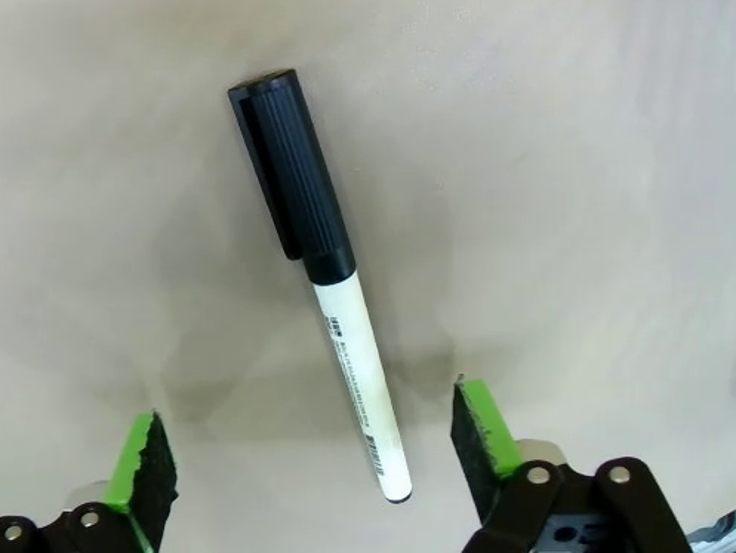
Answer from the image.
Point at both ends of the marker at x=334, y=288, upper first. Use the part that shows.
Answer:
x=257, y=77 and x=405, y=500
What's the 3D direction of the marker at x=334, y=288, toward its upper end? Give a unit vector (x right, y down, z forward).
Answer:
[-0.26, -0.82, -0.51]
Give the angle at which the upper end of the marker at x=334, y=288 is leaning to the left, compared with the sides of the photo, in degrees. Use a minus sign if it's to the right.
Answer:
19
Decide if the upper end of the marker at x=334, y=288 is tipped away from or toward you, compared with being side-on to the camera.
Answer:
Toward me.
